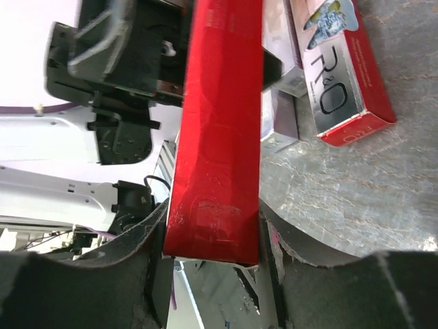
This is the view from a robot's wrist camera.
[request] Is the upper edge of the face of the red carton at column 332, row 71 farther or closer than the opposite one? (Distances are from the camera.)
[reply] farther
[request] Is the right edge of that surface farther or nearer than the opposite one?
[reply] nearer
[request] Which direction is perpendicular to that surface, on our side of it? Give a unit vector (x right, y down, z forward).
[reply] x=-0.86, y=-0.18, z=-0.49
